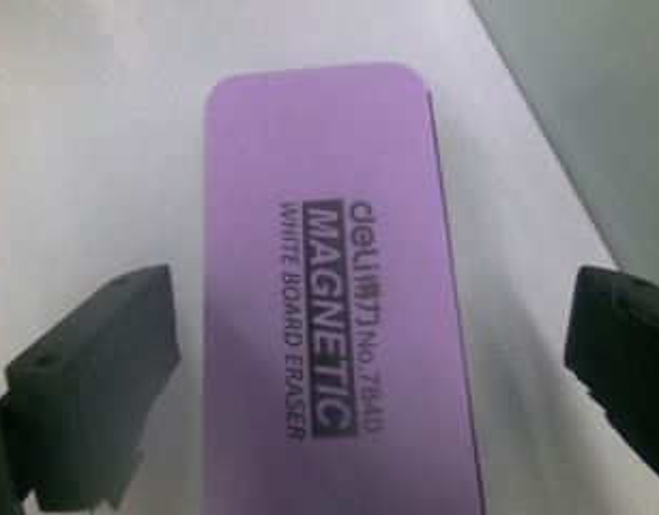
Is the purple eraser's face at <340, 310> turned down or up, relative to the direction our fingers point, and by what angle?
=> Up by 32 degrees
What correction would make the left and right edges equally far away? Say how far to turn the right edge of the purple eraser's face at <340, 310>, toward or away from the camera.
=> Turn it away from the camera by 2 degrees
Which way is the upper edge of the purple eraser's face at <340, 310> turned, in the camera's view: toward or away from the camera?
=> Away from the camera
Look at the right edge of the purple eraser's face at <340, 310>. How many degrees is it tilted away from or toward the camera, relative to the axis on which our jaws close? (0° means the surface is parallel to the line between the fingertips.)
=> Toward the camera by 4 degrees
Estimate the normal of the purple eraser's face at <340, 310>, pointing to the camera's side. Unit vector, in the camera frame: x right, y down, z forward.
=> [-0.06, -0.26, -0.96]
